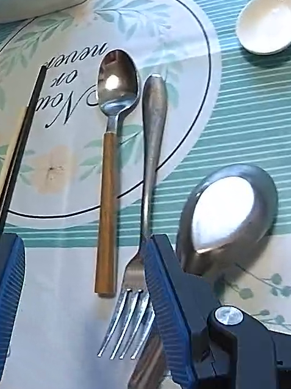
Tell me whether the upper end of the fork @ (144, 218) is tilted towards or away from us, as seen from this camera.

Away

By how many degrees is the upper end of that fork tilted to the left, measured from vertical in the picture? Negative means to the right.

-7

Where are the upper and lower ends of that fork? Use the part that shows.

(158, 74) and (123, 361)

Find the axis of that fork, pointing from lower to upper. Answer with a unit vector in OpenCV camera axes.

x=0.10, y=-0.95, z=0.31

